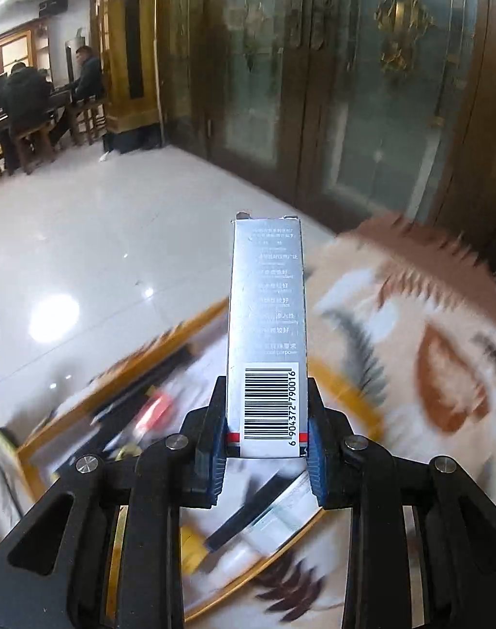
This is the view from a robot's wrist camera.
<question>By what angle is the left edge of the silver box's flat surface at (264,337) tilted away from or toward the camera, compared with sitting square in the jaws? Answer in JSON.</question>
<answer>{"direction": "toward", "degrees": 2}</answer>
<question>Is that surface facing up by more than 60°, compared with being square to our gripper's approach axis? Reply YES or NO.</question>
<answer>NO</answer>
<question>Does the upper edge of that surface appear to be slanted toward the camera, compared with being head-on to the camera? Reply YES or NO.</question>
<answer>NO</answer>
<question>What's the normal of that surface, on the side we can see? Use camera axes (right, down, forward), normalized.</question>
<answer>x=-0.01, y=-0.39, z=-0.92</answer>
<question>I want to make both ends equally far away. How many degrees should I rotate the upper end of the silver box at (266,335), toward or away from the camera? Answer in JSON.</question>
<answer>{"turn": "toward", "degrees": 22}</answer>
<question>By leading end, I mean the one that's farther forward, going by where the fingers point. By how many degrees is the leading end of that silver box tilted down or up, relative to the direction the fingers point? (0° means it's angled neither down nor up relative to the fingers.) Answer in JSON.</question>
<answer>{"direction": "up", "degrees": 53}</answer>
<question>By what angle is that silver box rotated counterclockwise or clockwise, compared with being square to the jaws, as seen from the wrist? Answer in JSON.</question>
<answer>{"direction": "counterclockwise", "degrees": 1}</answer>
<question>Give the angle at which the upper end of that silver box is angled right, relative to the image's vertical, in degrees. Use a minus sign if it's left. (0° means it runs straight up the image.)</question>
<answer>-1</answer>
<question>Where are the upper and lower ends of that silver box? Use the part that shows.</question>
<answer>(265,213) and (267,458)</answer>
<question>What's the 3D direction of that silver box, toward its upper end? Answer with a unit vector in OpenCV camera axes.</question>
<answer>x=0.01, y=-0.92, z=0.39</answer>
